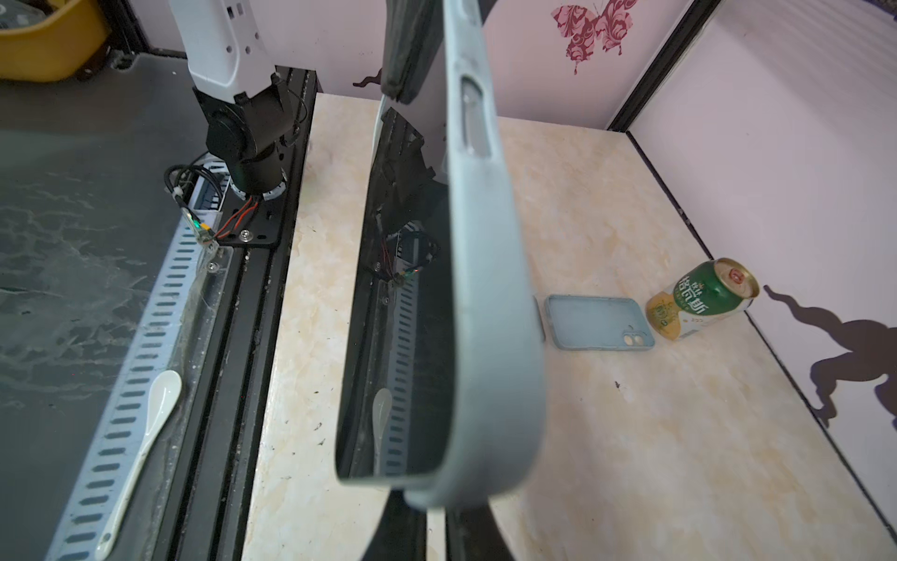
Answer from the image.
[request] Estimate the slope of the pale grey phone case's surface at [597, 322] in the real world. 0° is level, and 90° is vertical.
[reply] 1°
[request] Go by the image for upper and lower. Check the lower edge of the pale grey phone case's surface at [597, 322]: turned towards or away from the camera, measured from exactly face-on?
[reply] towards
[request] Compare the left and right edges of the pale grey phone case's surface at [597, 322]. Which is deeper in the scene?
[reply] right
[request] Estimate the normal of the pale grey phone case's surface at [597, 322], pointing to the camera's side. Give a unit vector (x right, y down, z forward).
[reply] [0.22, -0.52, -0.83]
